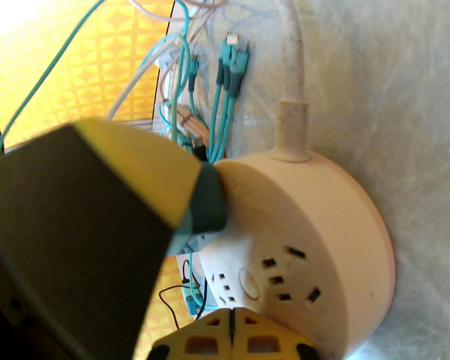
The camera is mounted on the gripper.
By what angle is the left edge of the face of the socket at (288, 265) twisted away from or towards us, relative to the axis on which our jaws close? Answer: away by 54°
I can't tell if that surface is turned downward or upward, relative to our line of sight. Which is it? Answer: down
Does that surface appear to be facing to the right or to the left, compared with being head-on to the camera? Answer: left
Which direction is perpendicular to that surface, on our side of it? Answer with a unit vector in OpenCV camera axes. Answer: (-0.82, 0.21, -0.54)
